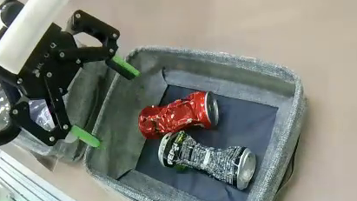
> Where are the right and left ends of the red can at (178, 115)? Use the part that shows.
(217, 104) and (139, 127)
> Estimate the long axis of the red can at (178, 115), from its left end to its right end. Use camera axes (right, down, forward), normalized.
x=0.85, y=-0.28, z=-0.45
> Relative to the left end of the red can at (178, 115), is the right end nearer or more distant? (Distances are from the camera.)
Nearer
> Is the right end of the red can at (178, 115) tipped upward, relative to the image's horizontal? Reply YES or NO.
YES
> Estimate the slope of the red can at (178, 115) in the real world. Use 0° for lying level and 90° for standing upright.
5 degrees
